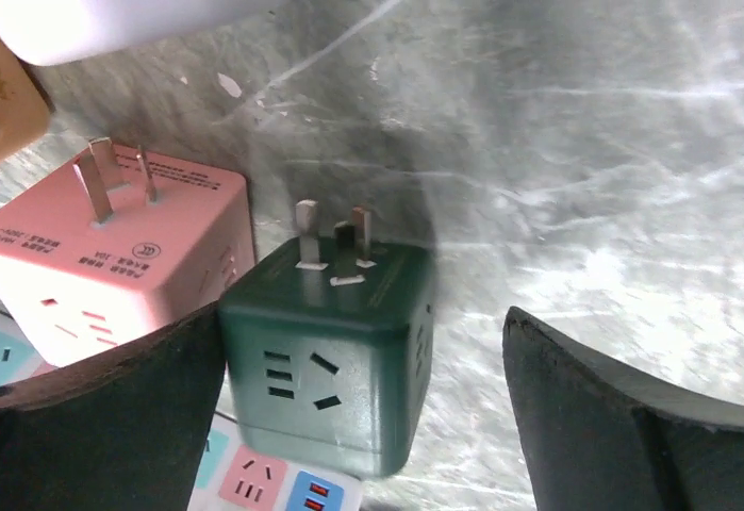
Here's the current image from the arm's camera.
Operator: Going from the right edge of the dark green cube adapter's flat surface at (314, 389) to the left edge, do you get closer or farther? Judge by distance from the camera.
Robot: Farther
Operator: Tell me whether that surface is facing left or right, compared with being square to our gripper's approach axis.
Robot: Left
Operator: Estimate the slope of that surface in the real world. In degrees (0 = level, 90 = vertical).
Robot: 18°
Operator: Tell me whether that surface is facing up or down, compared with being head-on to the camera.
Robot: Down
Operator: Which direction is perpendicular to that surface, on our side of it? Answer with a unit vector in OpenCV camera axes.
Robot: x=-0.26, y=0.39, z=-0.88
